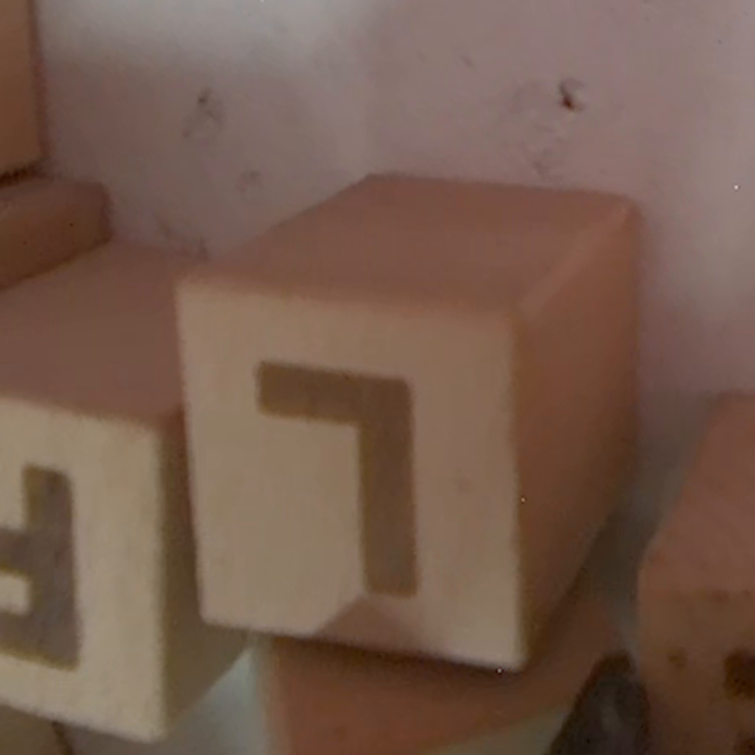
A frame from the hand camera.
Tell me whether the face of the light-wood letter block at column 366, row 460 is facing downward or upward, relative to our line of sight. downward
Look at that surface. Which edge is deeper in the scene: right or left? the left edge
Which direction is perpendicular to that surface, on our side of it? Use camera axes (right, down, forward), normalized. [-0.50, 0.37, -0.78]
